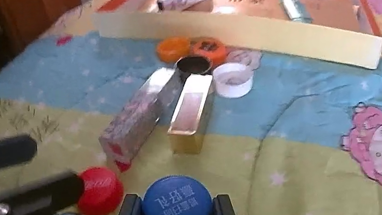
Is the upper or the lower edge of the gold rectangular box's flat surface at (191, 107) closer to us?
the lower edge
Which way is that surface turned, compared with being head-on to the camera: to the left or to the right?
to the left
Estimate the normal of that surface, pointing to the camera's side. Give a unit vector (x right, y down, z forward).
x=-0.14, y=-0.76, z=-0.64
